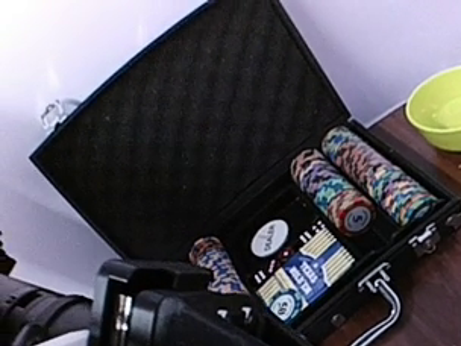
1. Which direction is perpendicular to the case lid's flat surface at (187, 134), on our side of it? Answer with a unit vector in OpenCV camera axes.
[0.13, 0.21, -0.97]
